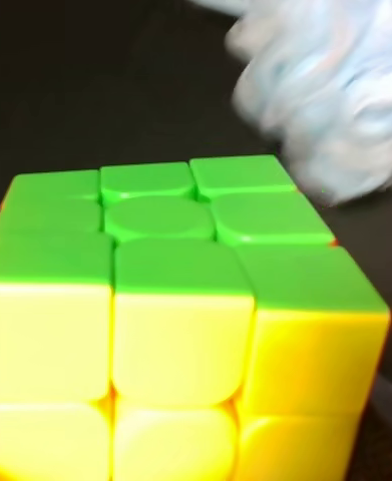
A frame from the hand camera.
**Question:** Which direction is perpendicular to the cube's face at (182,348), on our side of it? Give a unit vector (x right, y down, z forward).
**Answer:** (0.09, 0.47, -0.88)

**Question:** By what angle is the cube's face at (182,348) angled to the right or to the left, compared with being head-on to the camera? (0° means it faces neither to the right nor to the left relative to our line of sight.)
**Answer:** to the right by 5 deg

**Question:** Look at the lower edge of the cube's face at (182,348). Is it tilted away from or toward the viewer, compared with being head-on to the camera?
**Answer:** away from the viewer

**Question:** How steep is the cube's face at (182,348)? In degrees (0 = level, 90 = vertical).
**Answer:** 44 deg

